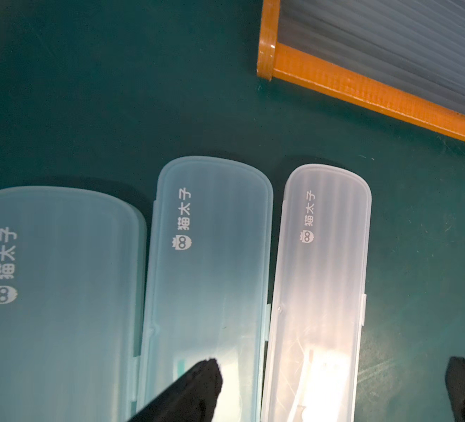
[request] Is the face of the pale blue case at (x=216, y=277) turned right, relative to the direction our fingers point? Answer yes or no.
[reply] yes
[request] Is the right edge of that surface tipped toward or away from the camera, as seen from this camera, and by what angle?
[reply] toward by 4 degrees
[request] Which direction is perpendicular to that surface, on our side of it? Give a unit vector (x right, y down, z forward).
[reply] x=-0.02, y=-0.06, z=-1.00
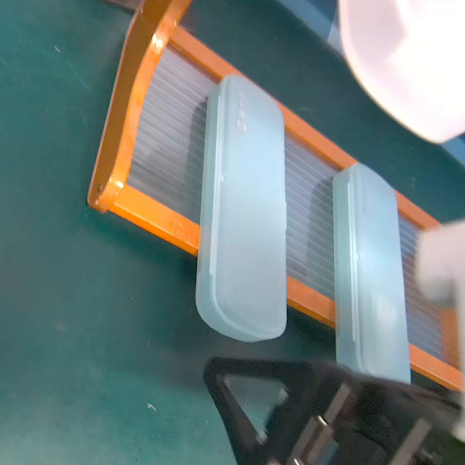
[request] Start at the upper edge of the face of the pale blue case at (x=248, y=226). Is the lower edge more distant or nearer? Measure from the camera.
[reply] nearer
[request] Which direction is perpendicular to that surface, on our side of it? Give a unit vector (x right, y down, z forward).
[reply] x=0.72, y=-0.35, z=-0.60
